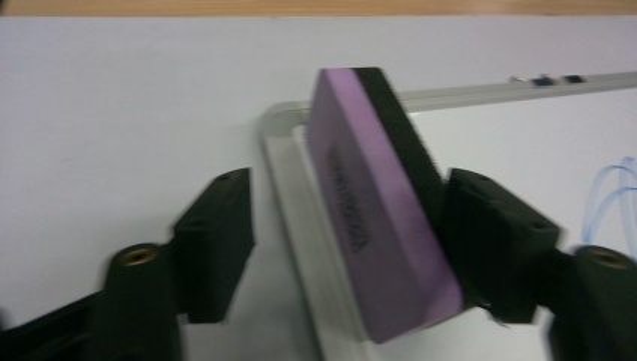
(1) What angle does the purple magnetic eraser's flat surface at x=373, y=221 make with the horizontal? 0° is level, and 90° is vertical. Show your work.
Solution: Normal (right, down, forward): x=-0.92, y=0.11, z=-0.36
Up: x=0.16, y=-0.54, z=-0.83
Result: 85°
